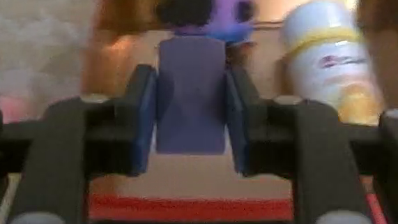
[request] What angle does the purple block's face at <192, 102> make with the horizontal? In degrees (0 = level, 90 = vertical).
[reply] 24°
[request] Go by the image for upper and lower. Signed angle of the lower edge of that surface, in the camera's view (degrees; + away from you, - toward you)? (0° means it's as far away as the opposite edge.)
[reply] -5
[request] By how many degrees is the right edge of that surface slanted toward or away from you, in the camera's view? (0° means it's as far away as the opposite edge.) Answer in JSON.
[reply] {"direction": "toward", "degrees": 3}
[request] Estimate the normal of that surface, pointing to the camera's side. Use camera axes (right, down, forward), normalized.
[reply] (-0.04, -0.07, -1.00)
